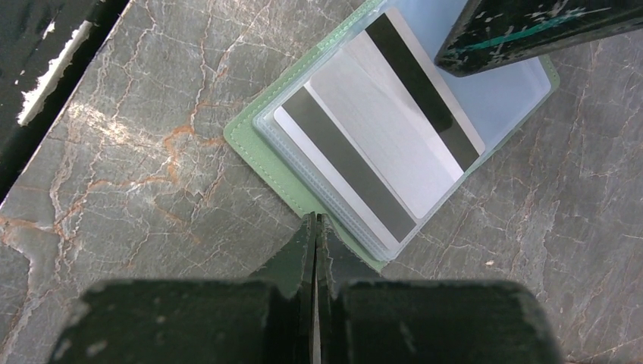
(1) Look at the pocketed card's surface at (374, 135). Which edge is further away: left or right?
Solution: the right edge
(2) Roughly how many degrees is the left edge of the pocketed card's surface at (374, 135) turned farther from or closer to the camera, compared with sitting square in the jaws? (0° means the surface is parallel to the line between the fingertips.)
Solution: 17 deg closer to the camera
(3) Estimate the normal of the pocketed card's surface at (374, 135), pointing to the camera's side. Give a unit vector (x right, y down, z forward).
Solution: (0.29, 0.11, -0.95)
